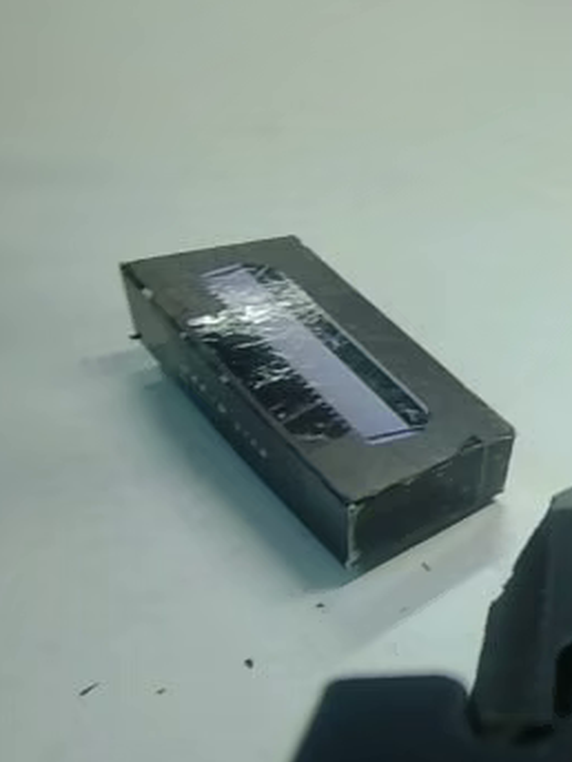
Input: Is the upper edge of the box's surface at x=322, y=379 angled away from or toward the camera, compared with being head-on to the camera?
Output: away
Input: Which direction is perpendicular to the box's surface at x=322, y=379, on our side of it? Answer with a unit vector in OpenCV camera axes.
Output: [-0.07, -0.77, -0.63]
